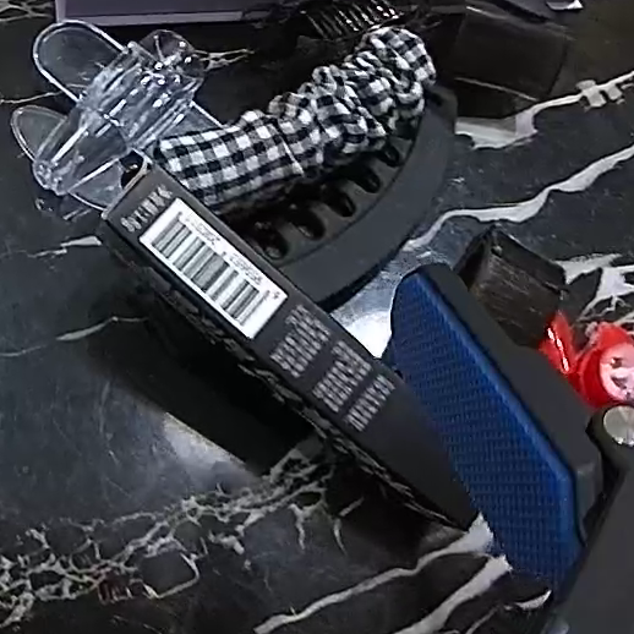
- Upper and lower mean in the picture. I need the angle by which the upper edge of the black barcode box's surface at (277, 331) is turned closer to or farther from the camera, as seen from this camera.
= Farther from the camera by 2 deg
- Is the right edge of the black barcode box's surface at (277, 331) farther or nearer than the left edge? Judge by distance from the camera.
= Farther
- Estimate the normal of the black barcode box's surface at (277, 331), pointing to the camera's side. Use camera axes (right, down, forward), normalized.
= (0.35, -0.05, -0.94)
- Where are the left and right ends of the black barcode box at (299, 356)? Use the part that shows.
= (127, 188) and (471, 517)
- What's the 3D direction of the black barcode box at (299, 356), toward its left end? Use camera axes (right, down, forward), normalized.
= (-0.70, -0.68, -0.23)
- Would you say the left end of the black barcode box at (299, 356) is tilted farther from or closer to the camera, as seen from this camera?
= Closer to the camera
